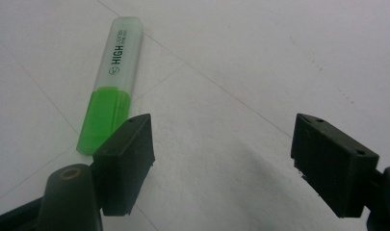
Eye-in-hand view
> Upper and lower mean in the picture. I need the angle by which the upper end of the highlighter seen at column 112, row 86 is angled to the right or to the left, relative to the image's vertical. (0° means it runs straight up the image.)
16° to the right
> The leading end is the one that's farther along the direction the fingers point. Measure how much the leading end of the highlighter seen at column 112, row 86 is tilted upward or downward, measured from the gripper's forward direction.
41° upward
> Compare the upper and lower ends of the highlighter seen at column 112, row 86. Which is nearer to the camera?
The lower end
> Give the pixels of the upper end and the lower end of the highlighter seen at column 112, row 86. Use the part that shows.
column 132, row 15 and column 92, row 156
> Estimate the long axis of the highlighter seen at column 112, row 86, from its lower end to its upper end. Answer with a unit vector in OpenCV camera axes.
[0.02, -0.86, 0.52]
